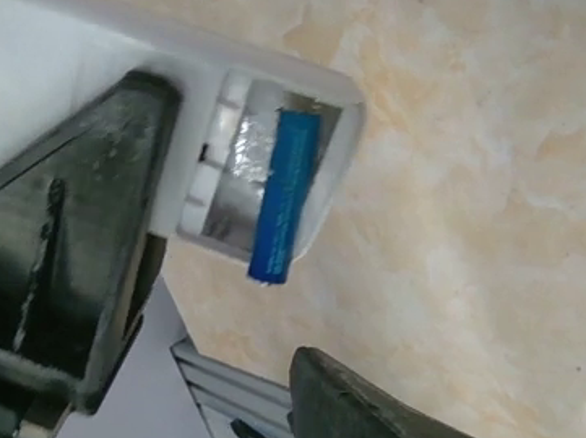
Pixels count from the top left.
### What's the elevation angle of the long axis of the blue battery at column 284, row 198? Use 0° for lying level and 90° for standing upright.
31 deg

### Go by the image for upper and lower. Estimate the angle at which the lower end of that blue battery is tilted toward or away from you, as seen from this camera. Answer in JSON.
{"direction": "away", "degrees": 7}

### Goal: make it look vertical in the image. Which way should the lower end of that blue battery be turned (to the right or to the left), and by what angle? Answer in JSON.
{"turn": "right", "degrees": 13}

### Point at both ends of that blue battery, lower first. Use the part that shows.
column 264, row 283 and column 304, row 111

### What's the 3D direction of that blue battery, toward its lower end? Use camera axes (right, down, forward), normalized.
(-0.22, 0.96, 0.15)

